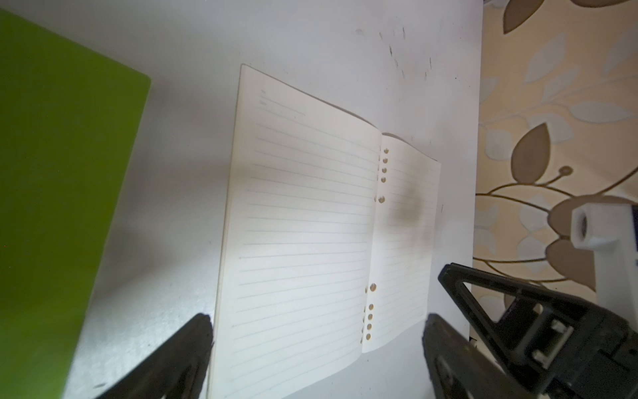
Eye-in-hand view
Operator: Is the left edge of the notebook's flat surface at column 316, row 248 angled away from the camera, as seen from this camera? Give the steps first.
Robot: Normal (right, down, forward): (0.65, 0.06, -0.76)
Result: No.
